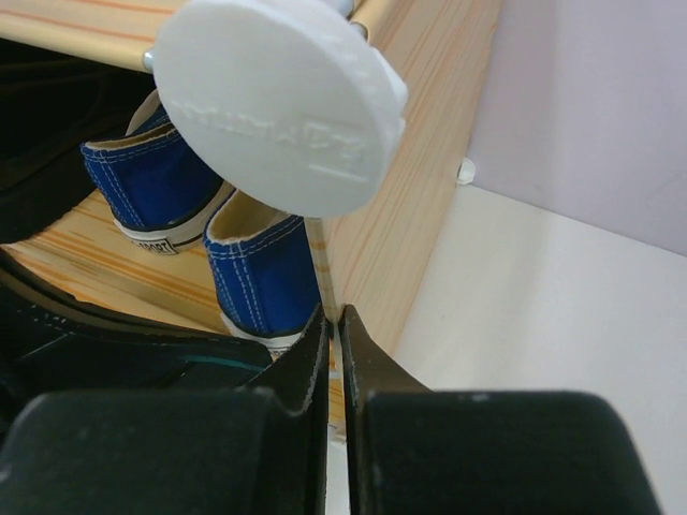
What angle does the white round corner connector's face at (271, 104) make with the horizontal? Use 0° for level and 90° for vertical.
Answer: 79°
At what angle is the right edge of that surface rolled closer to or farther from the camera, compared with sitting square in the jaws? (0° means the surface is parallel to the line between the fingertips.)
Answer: Closer by 21°
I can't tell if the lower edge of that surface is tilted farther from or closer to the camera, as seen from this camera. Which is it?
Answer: Farther
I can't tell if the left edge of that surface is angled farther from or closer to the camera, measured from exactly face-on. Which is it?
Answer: Farther
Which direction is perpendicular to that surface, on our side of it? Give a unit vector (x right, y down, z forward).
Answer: (-0.34, 0.67, -0.66)
